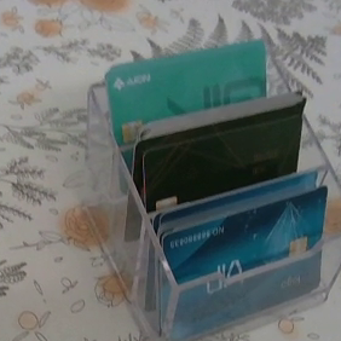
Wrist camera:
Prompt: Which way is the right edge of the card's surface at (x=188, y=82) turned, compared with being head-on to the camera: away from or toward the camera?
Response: away from the camera

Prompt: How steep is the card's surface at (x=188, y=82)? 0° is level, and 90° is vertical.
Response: 40 deg

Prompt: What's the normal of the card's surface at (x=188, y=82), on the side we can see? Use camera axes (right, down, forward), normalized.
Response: x=0.53, y=0.00, z=-0.85

